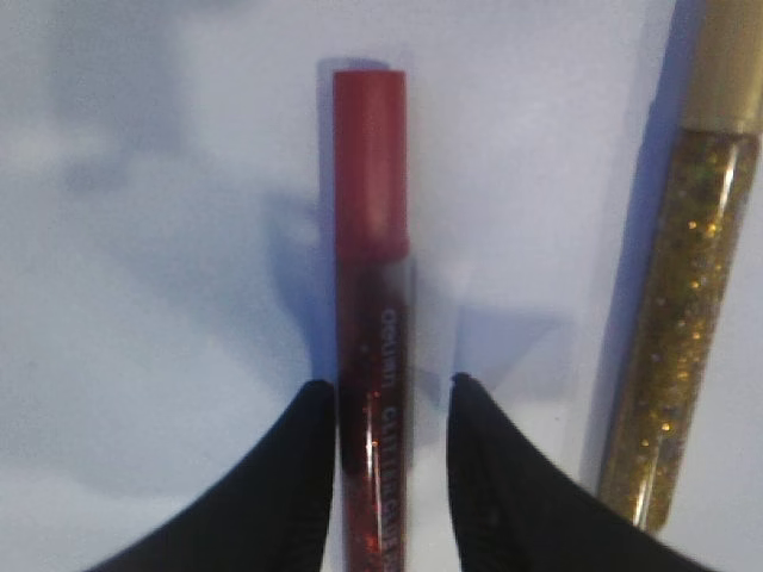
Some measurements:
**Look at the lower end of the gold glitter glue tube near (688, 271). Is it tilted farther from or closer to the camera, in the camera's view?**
farther from the camera

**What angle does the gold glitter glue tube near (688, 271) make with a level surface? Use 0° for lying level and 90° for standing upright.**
1 degree

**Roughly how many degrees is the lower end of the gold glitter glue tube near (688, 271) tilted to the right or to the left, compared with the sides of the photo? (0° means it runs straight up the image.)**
12 degrees to the left

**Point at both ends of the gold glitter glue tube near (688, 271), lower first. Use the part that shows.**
(634, 525) and (744, 0)

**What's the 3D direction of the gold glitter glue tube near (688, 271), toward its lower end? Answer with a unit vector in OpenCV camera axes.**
(-0.04, 0.94, 0.34)

